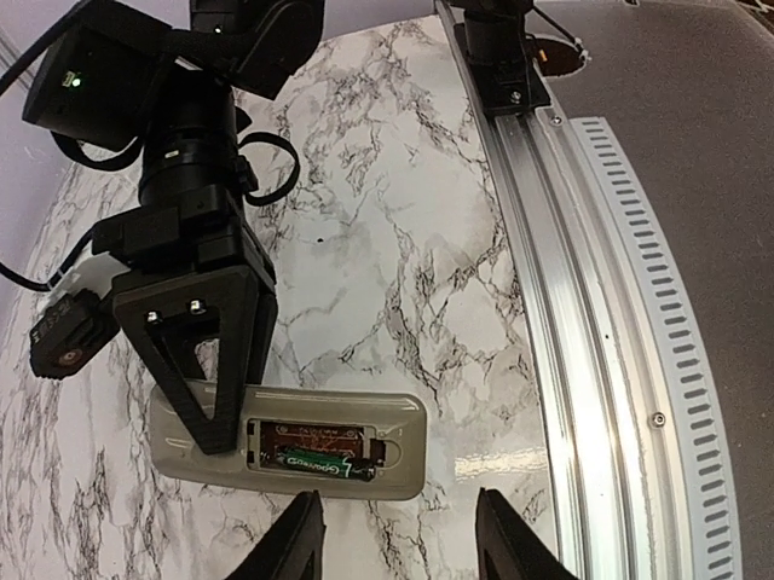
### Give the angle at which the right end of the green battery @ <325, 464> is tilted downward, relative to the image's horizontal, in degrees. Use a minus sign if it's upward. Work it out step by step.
Ends: right <375, 472>; left <275, 455>
Result: 10

